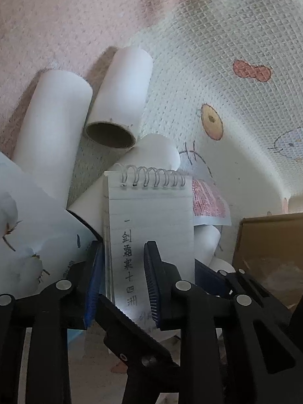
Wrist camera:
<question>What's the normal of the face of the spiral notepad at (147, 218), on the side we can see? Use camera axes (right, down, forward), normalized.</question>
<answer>(0.42, 0.02, -0.91)</answer>
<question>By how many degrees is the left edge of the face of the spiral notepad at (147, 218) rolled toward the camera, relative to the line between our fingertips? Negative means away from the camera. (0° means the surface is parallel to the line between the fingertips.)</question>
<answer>17</answer>
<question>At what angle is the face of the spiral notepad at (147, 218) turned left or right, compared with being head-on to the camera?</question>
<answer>24 deg right</answer>
